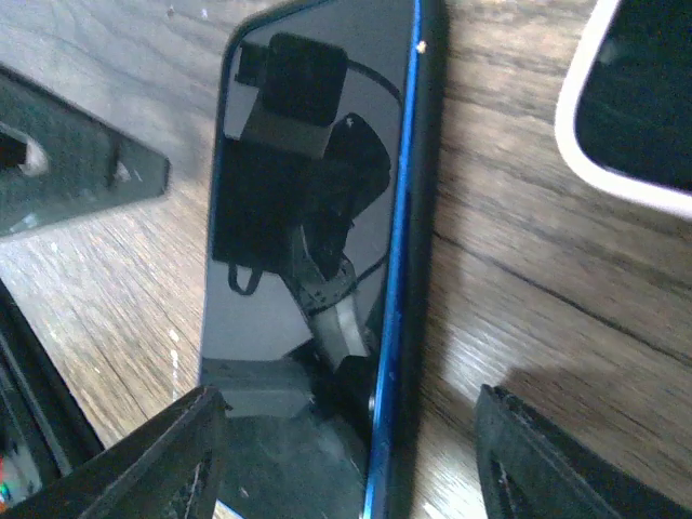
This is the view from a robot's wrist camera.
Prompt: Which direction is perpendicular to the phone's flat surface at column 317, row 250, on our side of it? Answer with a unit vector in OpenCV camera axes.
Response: x=-0.61, y=-0.03, z=-0.79

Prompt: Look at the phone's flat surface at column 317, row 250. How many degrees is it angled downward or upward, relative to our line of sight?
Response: 4 deg up

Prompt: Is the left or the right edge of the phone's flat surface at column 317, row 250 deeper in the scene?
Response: Left

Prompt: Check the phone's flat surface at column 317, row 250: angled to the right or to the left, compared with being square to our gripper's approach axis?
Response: Left

